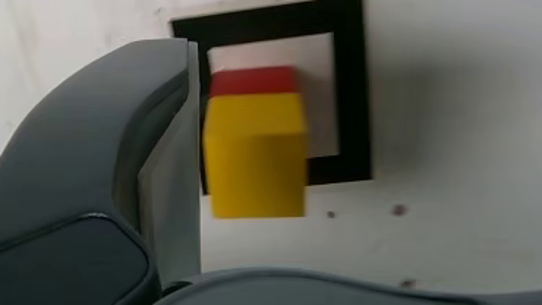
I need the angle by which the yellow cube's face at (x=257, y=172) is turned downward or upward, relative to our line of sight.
31 degrees down
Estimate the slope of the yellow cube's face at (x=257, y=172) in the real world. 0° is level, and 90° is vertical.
1 degree
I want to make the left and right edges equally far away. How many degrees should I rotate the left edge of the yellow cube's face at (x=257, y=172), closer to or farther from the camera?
turn it 3 degrees farther from the camera
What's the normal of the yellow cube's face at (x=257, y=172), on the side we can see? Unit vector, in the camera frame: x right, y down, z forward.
[0.06, 0.48, -0.88]
